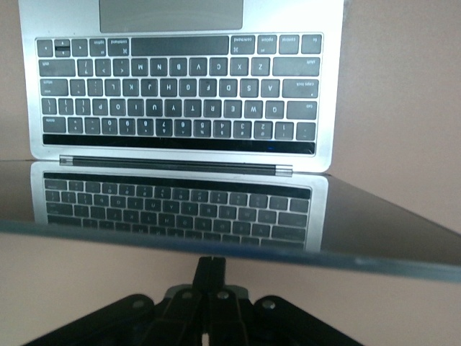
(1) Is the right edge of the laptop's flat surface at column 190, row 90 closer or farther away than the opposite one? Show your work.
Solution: Normal (right, down, forward): (-0.15, 0.14, -0.98)
Result: Closer.
